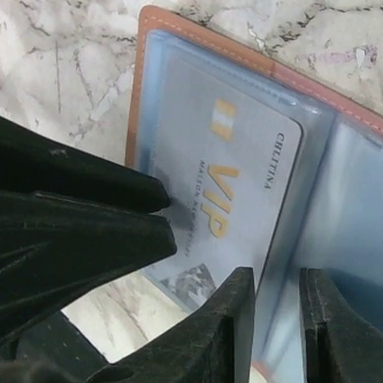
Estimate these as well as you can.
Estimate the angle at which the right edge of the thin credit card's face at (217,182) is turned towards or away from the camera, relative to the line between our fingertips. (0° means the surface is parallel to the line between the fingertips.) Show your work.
Normal (right, down, forward): [-0.75, 0.22, -0.62]
Line between the fingertips: [0.98, -0.01, -0.20]
Result: Towards the camera by 38°
